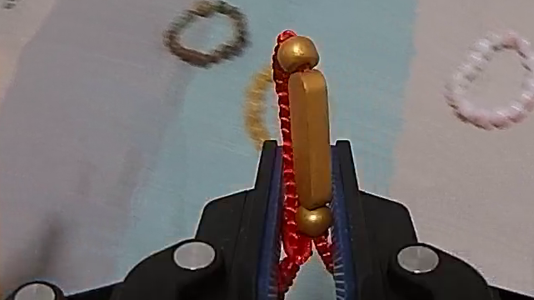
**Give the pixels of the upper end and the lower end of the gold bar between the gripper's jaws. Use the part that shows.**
x=306, y=69 and x=316, y=207

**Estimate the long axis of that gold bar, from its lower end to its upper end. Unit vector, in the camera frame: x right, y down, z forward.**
(-0.07, -0.98, -0.18)

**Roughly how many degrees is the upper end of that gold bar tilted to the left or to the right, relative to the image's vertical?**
4° left.

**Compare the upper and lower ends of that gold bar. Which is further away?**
Lower.

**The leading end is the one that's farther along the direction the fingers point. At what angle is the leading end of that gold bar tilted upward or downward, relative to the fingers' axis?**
73° up.

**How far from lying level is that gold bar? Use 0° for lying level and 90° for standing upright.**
38°.

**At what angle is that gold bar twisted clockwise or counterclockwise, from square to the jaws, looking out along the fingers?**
4° CCW.

